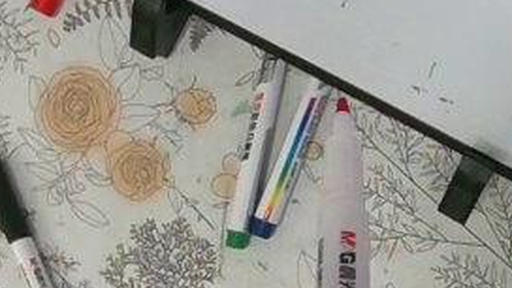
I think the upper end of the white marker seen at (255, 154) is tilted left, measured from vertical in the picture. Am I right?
No.

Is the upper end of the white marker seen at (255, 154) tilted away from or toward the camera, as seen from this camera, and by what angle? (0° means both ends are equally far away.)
4° away.

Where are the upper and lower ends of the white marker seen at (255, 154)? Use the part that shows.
(277, 58) and (232, 248)

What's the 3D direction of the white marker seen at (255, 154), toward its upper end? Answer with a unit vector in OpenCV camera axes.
x=0.23, y=-0.97, z=0.09

